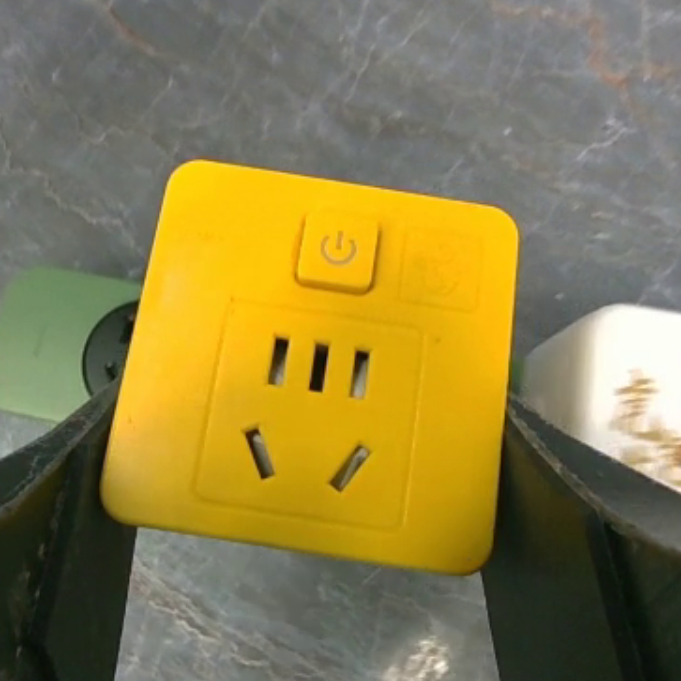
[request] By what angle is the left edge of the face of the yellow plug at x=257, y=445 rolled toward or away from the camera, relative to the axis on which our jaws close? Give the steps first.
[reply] Normal (right, down, forward): (0.07, -0.24, -0.97)
Line between the fingertips: (1.00, -0.01, 0.03)
Result: Toward by 2°.
